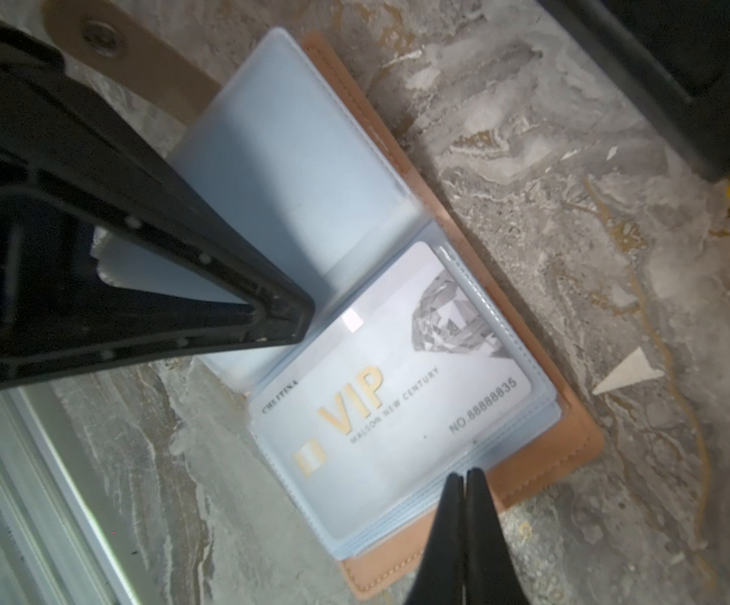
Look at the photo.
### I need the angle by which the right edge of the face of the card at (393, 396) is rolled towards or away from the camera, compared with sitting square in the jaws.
Towards by 11 degrees.

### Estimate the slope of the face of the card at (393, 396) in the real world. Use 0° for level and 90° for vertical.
3 degrees.

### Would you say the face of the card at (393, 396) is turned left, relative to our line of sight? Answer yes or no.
Yes.

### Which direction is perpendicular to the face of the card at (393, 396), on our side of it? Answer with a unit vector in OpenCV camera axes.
x=-0.46, y=0.05, z=-0.89

